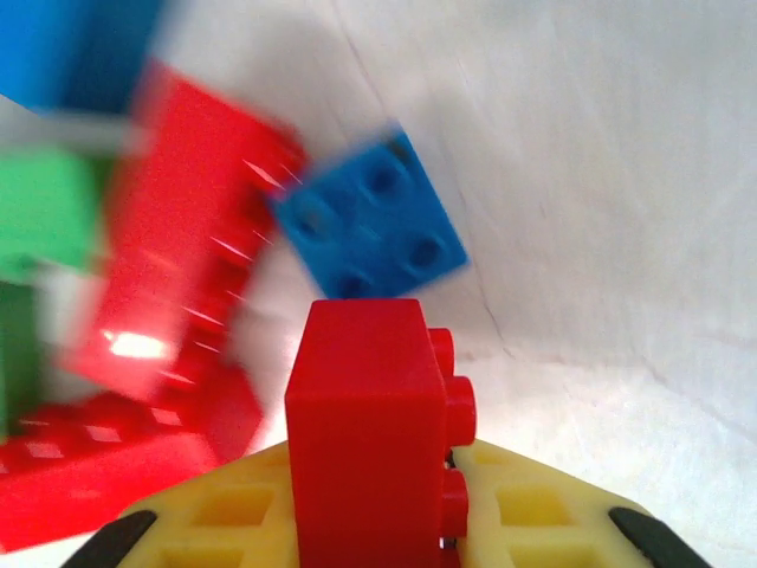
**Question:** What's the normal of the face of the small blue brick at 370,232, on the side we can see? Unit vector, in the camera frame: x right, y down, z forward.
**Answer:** [0.00, 0.29, -0.96]

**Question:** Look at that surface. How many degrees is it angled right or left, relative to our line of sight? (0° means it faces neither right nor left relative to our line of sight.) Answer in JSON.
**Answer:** {"direction": "left", "degrees": 1}

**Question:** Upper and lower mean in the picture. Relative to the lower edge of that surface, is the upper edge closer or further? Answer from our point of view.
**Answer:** Closer

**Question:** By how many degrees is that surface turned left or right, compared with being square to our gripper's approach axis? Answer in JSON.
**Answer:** {"direction": "none", "degrees": 0}

